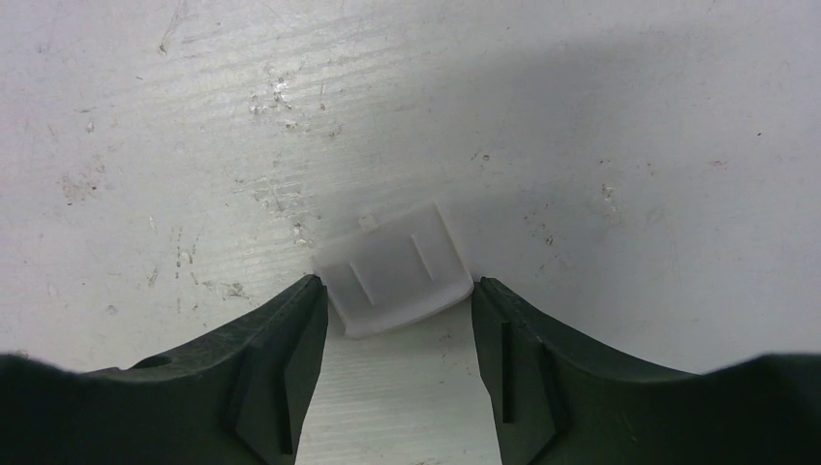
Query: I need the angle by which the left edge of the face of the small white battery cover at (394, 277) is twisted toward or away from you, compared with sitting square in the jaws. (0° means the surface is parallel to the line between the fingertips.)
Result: 0°
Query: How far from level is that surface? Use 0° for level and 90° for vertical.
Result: 0°
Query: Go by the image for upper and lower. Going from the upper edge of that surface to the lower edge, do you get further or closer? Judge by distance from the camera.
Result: Further
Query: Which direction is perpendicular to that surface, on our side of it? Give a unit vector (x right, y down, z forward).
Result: x=0.00, y=0.30, z=-0.95
